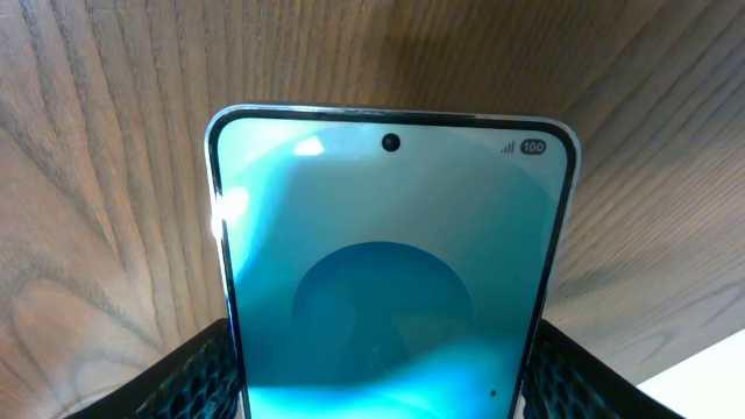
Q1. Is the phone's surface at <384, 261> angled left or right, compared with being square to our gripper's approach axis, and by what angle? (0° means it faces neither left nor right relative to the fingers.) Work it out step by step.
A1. Normal (right, down, forward): x=-0.05, y=0.36, z=-0.93
Fingers: x=0.01, y=-0.44, z=0.90
Result: 3° left

